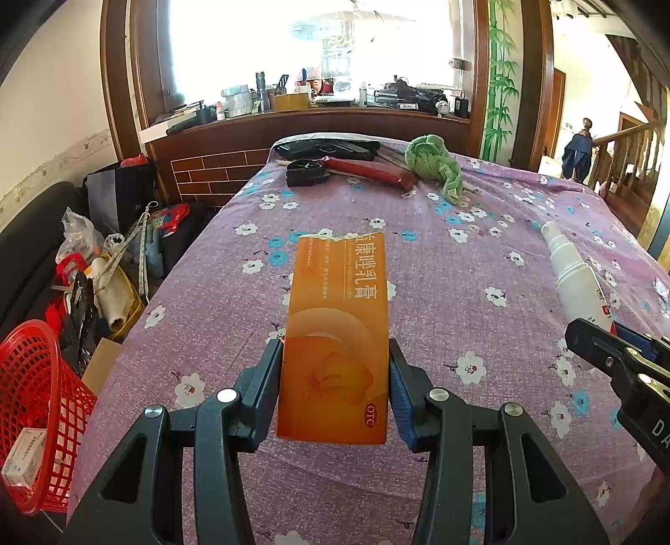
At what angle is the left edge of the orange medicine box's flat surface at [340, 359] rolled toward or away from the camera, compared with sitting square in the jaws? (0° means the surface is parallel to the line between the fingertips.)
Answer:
Away from the camera by 8°.
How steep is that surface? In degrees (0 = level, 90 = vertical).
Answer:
20°.
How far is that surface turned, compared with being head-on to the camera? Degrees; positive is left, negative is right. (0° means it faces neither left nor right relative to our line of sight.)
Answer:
6
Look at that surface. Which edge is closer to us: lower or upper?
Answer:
The lower edge.
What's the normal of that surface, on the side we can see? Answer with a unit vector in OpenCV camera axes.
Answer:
[-0.13, -0.48, -0.87]
